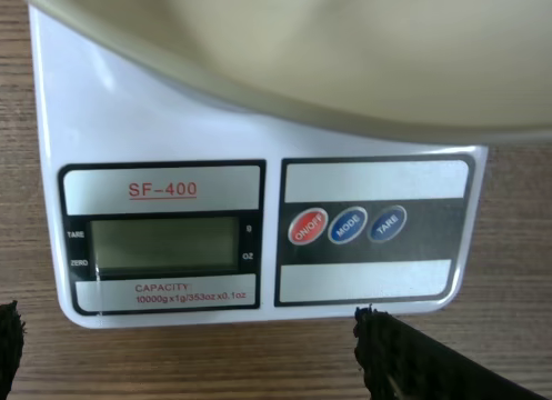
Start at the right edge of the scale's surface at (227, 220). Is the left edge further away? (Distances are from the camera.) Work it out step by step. Normal (right, down, forward): (0.26, 0.24, -0.93)
Result: No.
